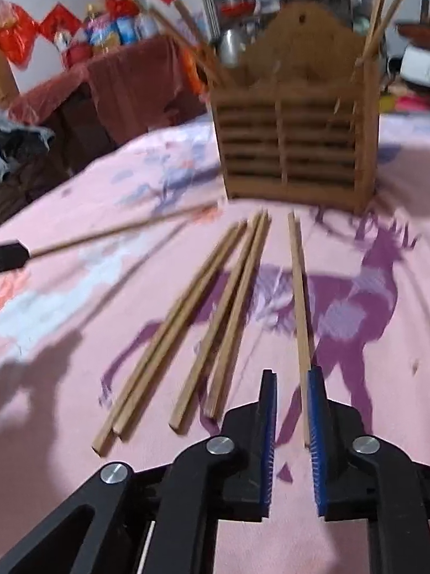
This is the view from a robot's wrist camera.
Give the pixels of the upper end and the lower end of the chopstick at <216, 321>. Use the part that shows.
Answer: <263, 212> and <175, 431>
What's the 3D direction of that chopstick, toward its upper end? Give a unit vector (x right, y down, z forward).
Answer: (0.31, -0.66, 0.68)
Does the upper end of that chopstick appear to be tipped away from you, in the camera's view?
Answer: Yes
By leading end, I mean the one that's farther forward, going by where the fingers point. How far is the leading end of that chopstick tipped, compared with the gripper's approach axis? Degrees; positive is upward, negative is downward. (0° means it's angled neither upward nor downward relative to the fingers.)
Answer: 28
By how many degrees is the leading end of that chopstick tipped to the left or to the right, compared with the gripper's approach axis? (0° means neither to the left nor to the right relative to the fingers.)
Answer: 10° right
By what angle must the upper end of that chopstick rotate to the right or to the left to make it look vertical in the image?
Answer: Turn it 22° left
